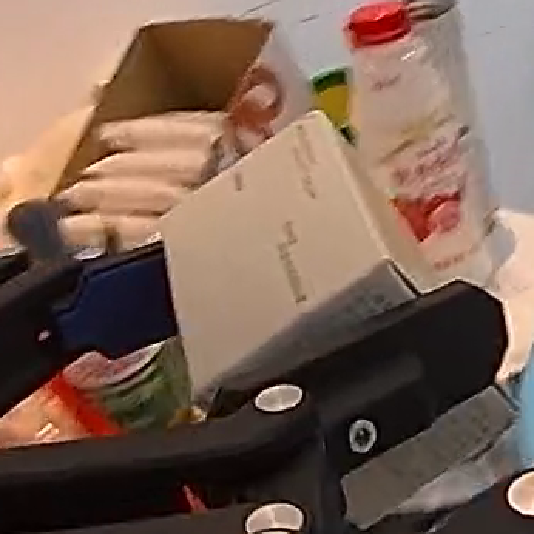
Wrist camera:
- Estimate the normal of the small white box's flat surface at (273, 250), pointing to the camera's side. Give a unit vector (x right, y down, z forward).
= (-0.55, -0.59, -0.59)
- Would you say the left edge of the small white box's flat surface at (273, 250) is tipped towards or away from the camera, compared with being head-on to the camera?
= Away from the camera
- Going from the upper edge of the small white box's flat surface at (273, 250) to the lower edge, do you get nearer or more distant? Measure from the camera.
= Nearer
